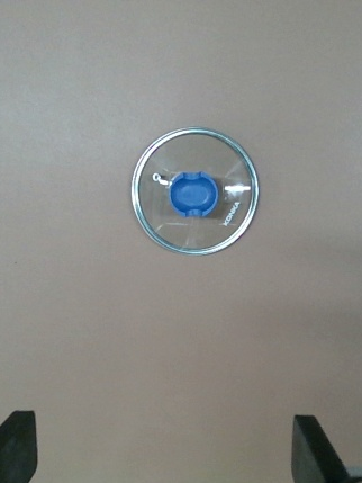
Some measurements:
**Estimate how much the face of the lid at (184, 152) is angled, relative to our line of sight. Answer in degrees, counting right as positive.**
-4

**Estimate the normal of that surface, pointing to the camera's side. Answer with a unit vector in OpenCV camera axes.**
[-0.08, 0.14, -0.99]

